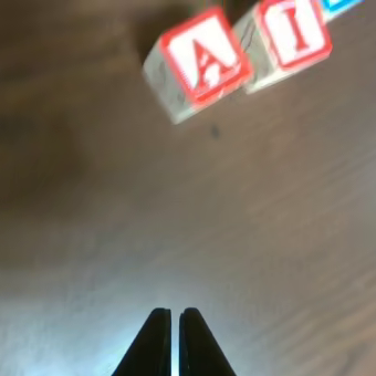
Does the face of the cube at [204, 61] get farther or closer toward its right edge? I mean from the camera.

farther

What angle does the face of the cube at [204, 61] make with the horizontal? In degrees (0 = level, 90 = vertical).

1°

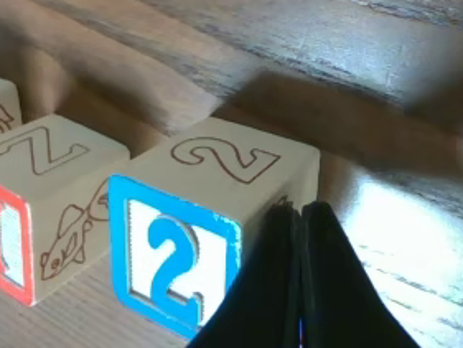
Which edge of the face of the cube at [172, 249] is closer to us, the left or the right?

right

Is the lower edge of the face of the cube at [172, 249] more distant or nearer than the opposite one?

more distant

